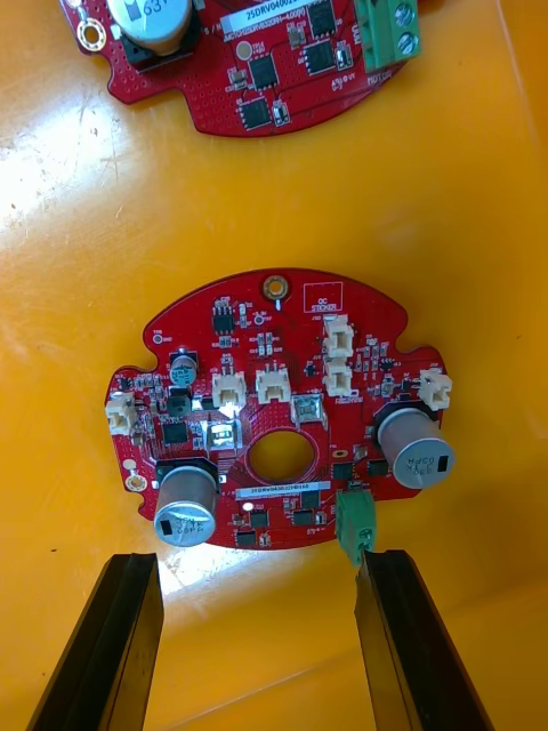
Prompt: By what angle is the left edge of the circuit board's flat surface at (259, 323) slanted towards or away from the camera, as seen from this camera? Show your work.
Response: Normal (right, down, forward): (0.10, 0.45, -0.89)
Result: towards by 4°

